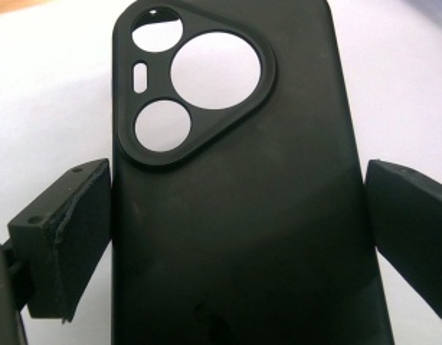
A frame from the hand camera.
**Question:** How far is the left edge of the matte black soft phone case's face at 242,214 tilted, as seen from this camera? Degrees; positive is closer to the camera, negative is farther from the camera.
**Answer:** 4

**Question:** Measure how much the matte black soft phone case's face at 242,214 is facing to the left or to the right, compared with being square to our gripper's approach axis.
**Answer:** 4° left

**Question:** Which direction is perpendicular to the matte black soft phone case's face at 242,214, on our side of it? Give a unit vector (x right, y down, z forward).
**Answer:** x=-0.01, y=-0.23, z=-0.97

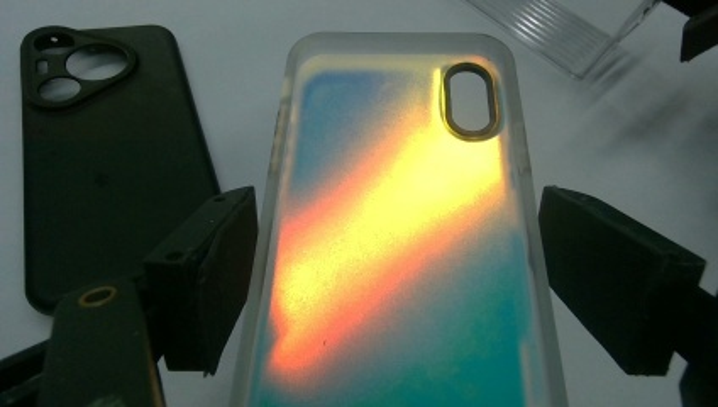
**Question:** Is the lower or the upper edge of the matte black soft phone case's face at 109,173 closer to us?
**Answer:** lower

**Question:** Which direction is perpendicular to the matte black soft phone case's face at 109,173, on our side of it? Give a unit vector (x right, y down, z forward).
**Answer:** x=0.19, y=-0.50, z=-0.84

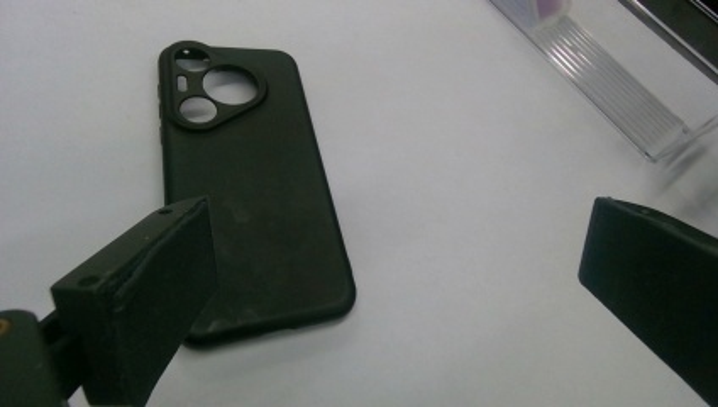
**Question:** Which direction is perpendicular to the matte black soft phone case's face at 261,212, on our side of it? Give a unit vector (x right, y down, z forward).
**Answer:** x=0.29, y=-0.46, z=-0.84

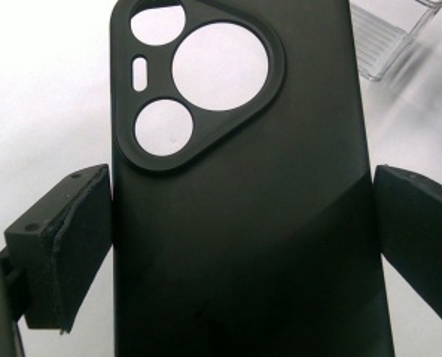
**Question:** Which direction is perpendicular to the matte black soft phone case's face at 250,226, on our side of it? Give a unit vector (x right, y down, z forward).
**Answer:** x=0.01, y=-0.10, z=-0.99

